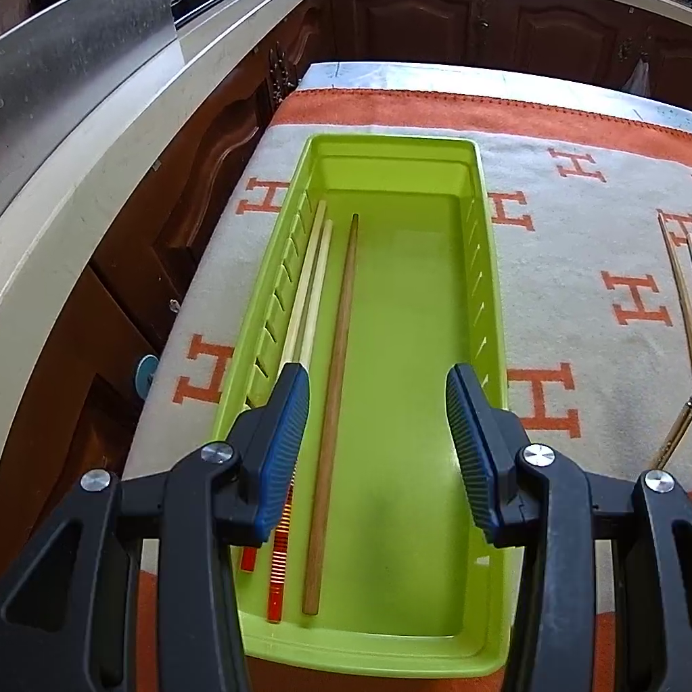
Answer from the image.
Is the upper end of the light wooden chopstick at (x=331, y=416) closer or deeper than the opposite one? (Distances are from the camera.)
Deeper.

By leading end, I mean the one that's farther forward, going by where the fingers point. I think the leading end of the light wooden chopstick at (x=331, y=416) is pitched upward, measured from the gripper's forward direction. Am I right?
Yes.

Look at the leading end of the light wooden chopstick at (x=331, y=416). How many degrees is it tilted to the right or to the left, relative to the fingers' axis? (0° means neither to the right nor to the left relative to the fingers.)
5 deg to the right.

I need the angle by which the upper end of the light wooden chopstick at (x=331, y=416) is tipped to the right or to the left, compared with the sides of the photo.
7 deg to the right.

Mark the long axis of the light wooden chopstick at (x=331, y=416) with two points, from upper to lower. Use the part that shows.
(x=357, y=214) and (x=309, y=614)

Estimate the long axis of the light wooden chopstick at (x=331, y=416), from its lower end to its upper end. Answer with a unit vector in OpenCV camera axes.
(0.10, -0.87, 0.49)

